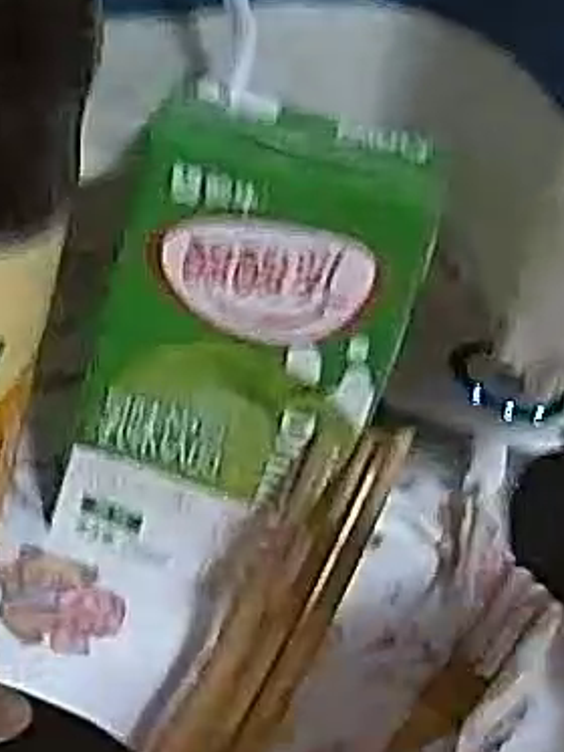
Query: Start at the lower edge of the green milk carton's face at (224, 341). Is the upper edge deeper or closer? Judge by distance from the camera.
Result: Closer.
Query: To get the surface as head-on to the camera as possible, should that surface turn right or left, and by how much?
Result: Turn it right by 11°.
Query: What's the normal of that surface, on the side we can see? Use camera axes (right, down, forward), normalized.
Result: x=-0.13, y=0.47, z=-0.88
